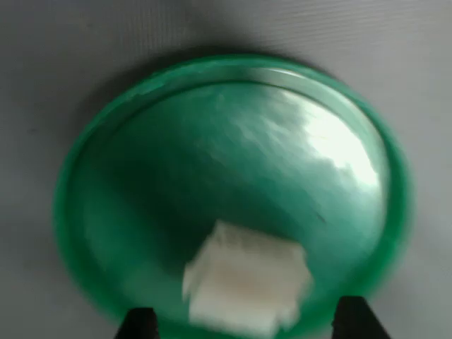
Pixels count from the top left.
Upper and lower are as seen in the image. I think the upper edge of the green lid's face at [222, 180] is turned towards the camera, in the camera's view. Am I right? yes
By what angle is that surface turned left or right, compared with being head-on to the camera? right by 3°
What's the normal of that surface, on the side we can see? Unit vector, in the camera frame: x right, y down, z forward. x=0.05, y=0.43, z=-0.90
